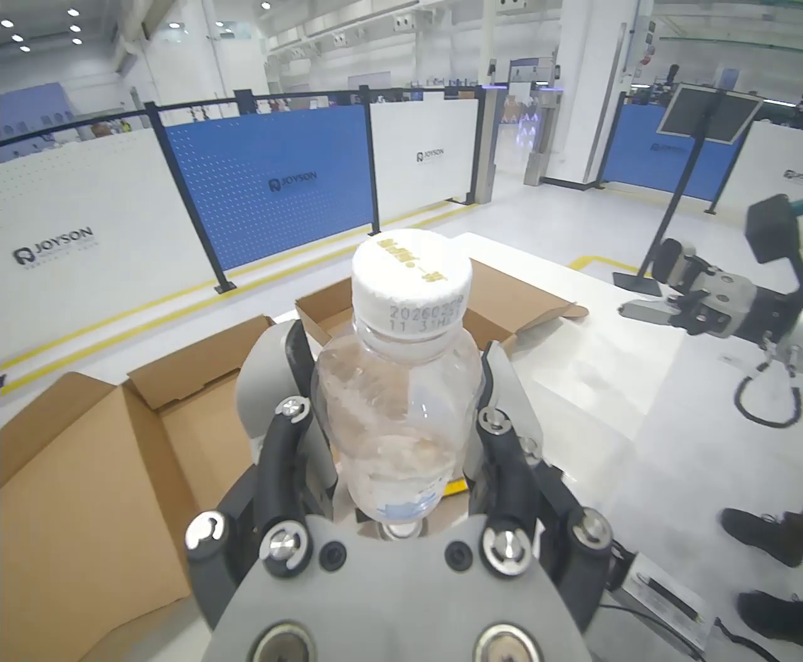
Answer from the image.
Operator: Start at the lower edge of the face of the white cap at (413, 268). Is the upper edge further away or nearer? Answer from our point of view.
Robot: Further away
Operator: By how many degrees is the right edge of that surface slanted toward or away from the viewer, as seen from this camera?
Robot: Away by 6 degrees
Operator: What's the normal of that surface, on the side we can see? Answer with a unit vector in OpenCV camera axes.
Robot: x=0.04, y=-0.66, z=-0.75
